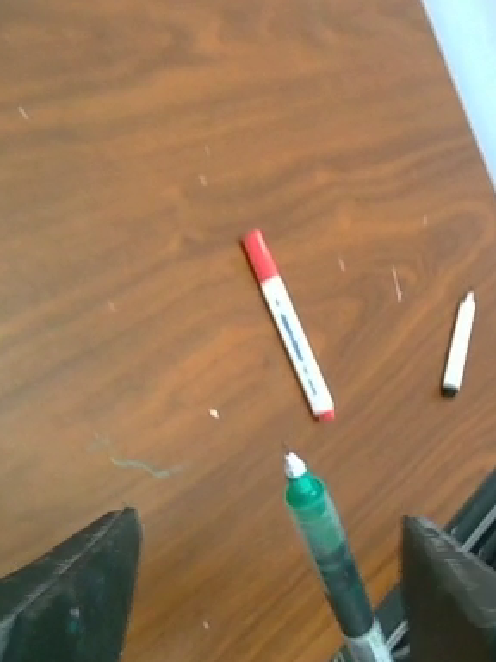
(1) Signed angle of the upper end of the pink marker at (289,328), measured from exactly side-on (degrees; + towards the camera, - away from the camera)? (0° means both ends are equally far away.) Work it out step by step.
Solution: Ends: upper (249,231); lower (328,421)
Axis, lower to upper (right, down, forward): [-0.39, -0.92, 0.01]
Result: 0
